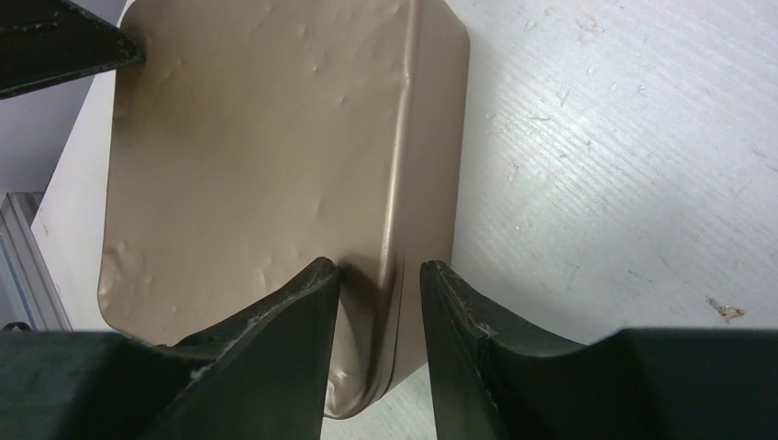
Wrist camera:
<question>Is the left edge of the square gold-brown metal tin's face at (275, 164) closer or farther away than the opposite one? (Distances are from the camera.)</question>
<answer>Farther away</answer>
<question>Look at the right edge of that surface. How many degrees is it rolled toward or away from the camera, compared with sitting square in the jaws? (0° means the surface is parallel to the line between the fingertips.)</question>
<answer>28° toward</answer>
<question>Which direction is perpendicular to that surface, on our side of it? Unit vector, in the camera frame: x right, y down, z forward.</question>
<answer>[-0.46, -0.04, -0.89]</answer>
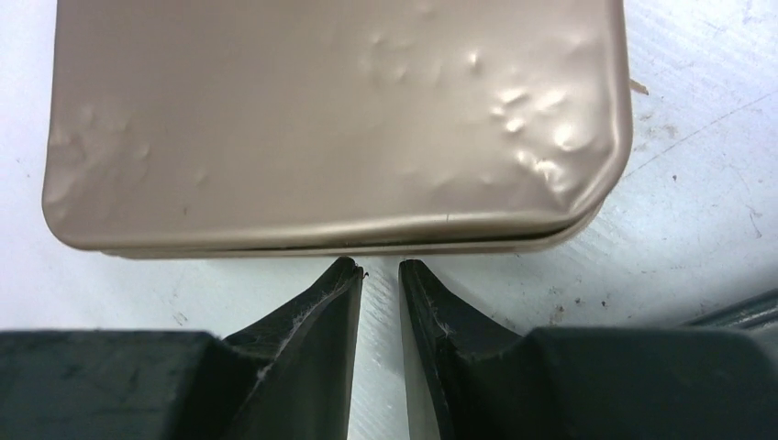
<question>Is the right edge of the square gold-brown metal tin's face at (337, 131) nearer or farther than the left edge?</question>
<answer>Nearer</answer>
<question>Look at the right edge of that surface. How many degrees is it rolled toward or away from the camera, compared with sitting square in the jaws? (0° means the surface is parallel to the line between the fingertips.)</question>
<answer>13° toward</answer>
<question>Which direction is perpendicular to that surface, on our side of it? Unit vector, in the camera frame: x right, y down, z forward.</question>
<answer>[-0.21, -0.08, -0.97]</answer>
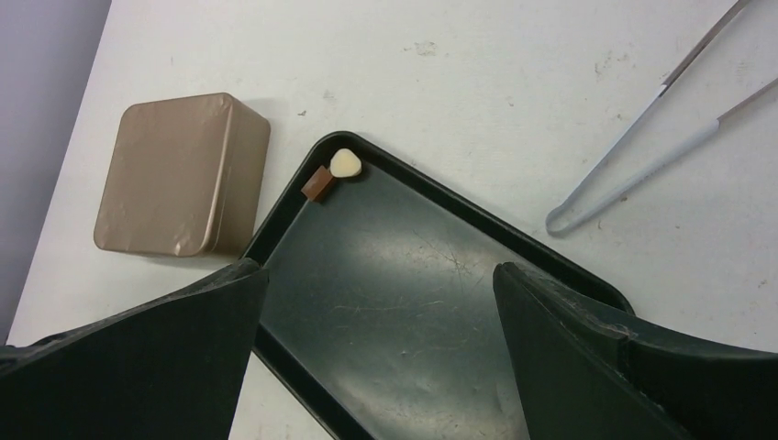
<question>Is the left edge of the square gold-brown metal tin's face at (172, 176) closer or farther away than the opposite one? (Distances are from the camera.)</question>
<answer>Farther away</answer>
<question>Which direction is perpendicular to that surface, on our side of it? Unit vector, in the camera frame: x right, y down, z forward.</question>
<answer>[-0.35, -0.21, -0.91]</answer>
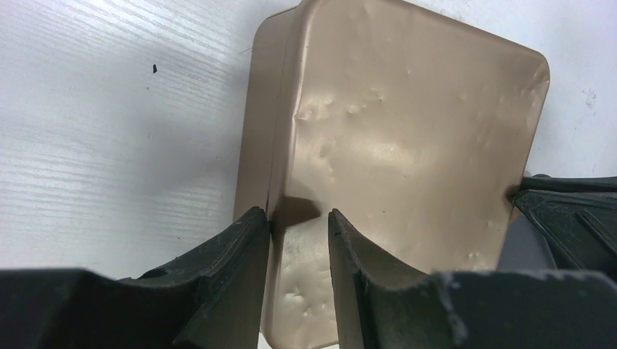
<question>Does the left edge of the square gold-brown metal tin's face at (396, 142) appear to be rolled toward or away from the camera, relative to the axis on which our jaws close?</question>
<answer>Toward</answer>
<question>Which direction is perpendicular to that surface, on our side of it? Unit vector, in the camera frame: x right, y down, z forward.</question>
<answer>[0.43, 0.22, -0.88]</answer>
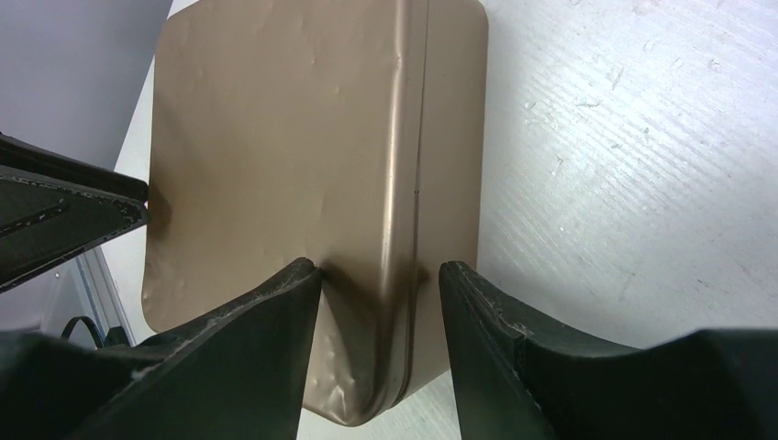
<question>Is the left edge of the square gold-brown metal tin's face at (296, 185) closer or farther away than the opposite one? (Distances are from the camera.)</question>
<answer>Farther away</answer>
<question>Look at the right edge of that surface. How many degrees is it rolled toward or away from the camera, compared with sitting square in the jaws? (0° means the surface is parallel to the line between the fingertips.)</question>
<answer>35° toward</answer>
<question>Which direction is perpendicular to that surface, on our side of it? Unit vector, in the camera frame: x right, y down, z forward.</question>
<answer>[-0.57, -0.02, -0.82]</answer>
